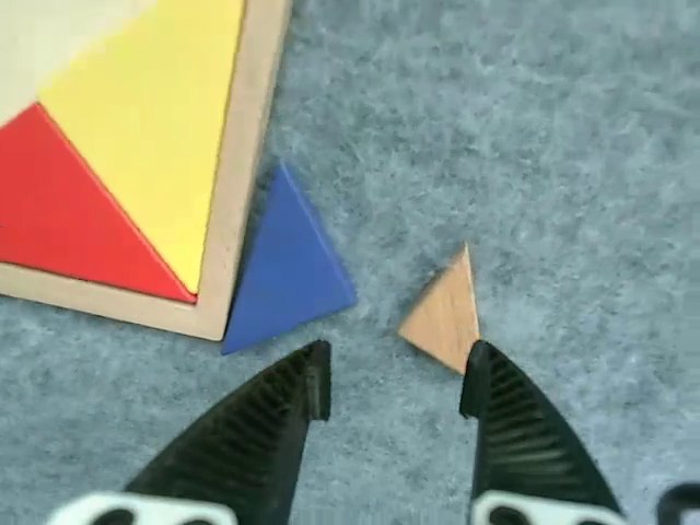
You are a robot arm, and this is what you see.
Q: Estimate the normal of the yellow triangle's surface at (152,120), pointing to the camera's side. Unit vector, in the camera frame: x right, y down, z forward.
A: (-0.05, 0.36, -0.93)
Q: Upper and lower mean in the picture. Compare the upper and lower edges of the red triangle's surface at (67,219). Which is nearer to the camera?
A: The upper edge.
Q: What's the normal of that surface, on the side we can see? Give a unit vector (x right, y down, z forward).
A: (-0.06, 0.37, -0.93)
